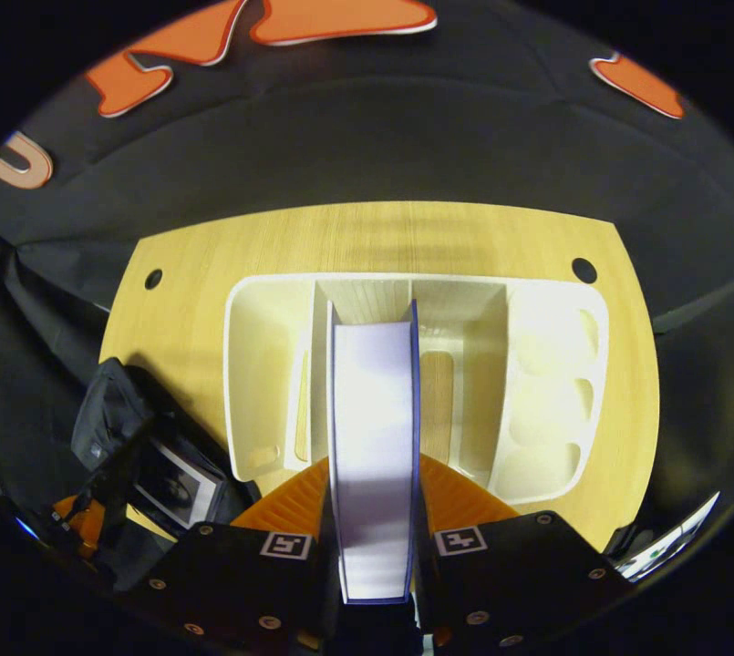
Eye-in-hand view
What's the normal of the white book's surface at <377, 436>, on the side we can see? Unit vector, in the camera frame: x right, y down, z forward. [-0.09, -0.32, -0.94]
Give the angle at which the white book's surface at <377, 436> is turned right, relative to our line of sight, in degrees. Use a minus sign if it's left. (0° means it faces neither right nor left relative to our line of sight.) -3
